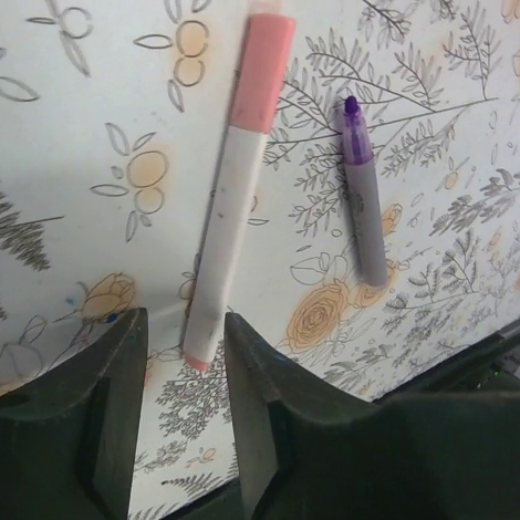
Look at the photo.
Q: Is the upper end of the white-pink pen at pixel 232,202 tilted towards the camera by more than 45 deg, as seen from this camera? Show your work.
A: Ends: upper 275,13; lower 194,369
Axis, lower to upper (right, down, forward): x=0.24, y=-0.87, z=-0.43
Result: No
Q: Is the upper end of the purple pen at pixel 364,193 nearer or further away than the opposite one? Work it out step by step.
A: Ends: upper 350,96; lower 376,287
Axis, lower to upper (right, down, forward): x=-0.26, y=-0.63, z=-0.73
Result: Nearer
